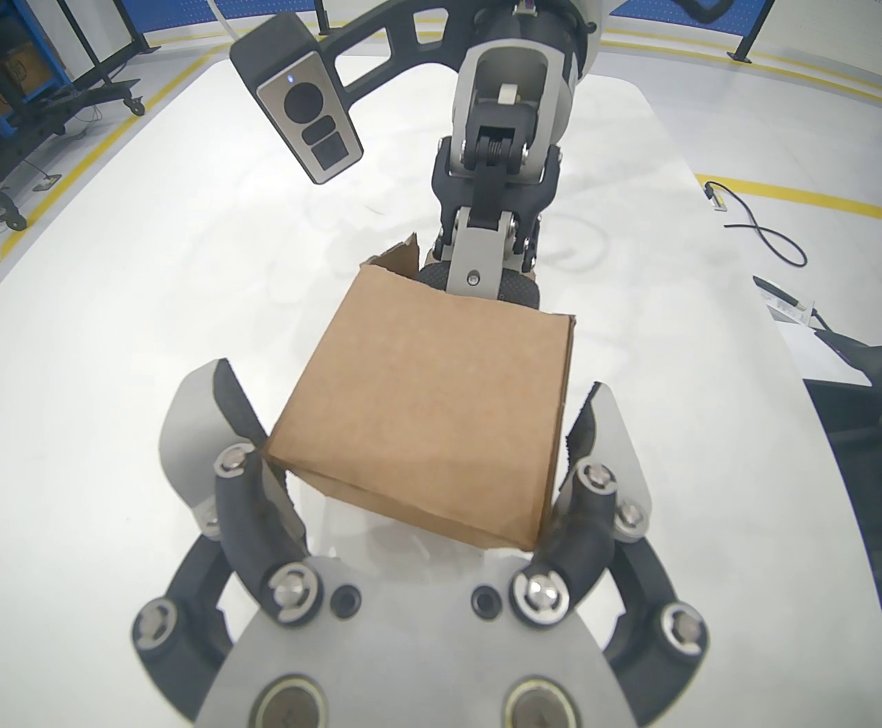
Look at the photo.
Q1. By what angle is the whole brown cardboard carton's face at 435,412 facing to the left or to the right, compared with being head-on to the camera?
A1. 3 degrees right

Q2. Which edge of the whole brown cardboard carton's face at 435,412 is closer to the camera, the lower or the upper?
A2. Lower

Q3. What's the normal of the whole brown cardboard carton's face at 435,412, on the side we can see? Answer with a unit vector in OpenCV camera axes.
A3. x=0.06, y=-0.54, z=-0.84

